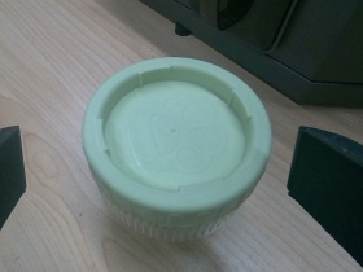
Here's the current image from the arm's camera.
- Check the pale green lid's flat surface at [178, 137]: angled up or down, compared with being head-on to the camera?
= Up
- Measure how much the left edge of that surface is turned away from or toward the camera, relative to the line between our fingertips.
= 4° away
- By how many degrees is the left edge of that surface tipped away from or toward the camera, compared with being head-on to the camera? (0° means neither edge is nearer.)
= 5° toward
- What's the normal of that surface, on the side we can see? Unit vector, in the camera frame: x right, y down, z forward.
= (0.07, -0.56, -0.82)
